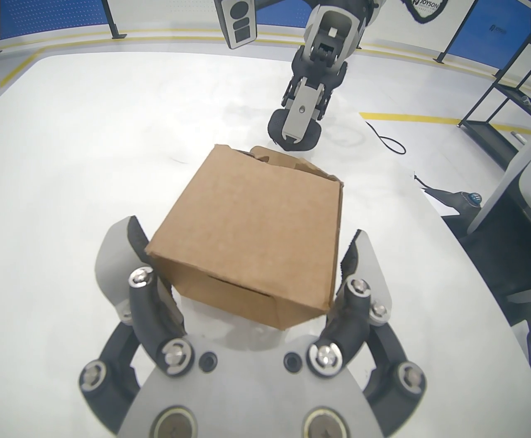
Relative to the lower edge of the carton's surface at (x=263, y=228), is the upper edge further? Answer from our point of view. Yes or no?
yes
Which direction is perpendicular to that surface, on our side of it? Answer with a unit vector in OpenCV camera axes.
[0.16, -0.59, -0.79]
